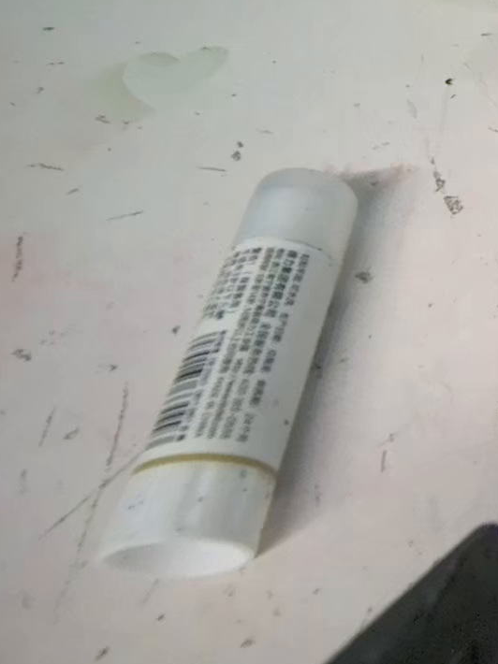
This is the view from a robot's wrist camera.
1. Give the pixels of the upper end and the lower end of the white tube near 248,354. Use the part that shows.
313,170 and 169,577
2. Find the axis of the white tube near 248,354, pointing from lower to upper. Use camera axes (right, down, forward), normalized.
(0.21, -0.86, 0.47)
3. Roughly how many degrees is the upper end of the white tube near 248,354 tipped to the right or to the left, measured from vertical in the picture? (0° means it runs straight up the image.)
To the right by 20 degrees.
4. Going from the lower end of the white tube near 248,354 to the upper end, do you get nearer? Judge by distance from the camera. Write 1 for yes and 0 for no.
0
